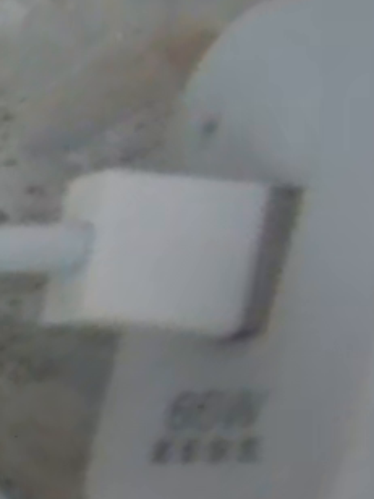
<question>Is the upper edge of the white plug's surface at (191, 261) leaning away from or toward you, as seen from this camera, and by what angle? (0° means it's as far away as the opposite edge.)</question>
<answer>away from me by 7 degrees</answer>
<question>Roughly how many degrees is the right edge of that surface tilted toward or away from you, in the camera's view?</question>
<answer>away from me by 8 degrees</answer>
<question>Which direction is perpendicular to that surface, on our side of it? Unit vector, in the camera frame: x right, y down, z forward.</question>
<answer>x=0.13, y=-0.14, z=-0.98</answer>
